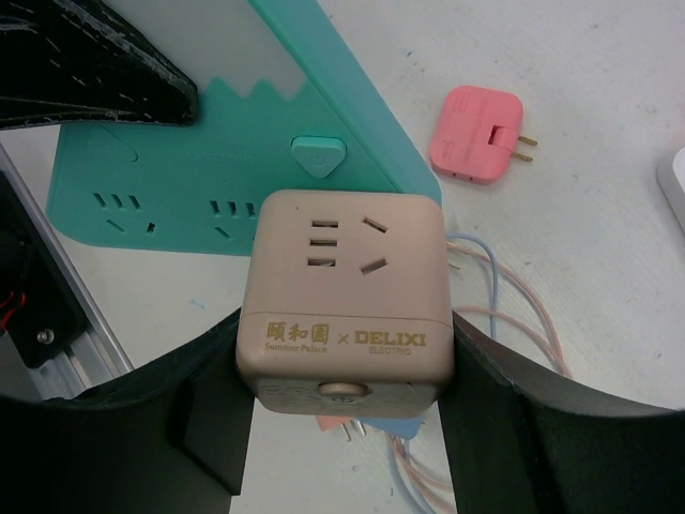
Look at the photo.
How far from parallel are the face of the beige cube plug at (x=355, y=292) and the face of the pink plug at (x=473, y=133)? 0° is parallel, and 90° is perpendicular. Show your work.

Normal (right, down, forward): [0.01, -0.51, -0.86]
Other normal: [-0.25, -0.08, -0.97]
Result: 30 degrees.

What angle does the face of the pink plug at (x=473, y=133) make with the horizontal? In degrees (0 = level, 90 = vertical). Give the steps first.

Normal (right, down, forward): [-0.25, -0.08, -0.97]
Up: [-0.25, -0.10, -0.96]
Result: 1 degree.

